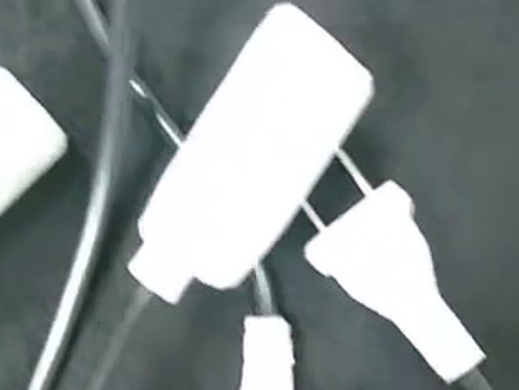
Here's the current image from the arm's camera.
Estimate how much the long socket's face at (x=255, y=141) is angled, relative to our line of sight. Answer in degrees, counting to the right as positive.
5

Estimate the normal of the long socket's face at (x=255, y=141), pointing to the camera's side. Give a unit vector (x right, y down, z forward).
[0.09, 0.01, -1.00]

